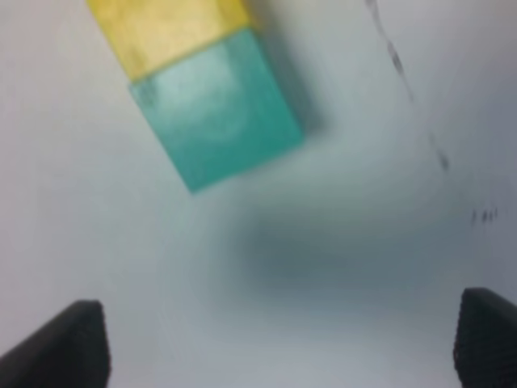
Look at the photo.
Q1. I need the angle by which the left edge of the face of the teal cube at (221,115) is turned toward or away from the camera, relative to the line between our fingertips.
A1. 3 degrees away

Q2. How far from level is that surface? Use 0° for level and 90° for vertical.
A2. 3 degrees

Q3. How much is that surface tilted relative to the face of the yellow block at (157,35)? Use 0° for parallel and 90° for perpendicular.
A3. 3 degrees

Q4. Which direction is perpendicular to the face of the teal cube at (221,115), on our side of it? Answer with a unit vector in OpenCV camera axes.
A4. (-0.02, 0.25, -0.97)

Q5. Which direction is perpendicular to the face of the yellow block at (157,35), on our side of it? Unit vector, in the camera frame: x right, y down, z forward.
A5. (-0.06, 0.27, -0.96)

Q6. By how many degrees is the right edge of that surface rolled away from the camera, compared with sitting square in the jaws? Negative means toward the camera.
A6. -5

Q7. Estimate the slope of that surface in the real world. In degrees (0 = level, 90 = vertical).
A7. 0 degrees

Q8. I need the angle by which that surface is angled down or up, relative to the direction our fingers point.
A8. 7 degrees up

